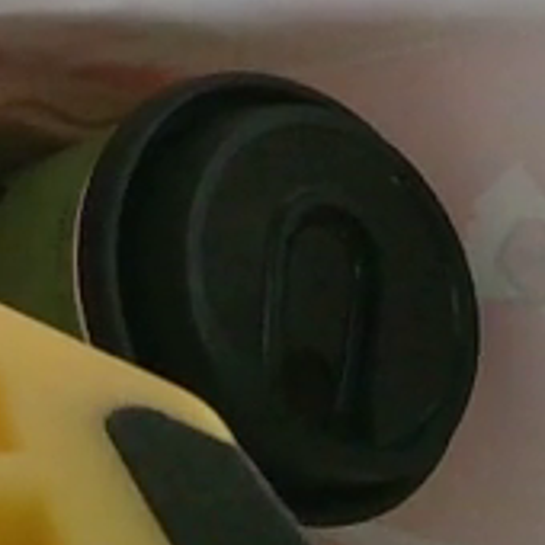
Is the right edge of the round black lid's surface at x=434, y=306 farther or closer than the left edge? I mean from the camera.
farther
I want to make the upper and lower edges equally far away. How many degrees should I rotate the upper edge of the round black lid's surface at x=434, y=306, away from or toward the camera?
turn it 1 degree toward the camera
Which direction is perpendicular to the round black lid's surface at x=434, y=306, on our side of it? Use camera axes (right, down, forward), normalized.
[0.48, -0.02, -0.88]
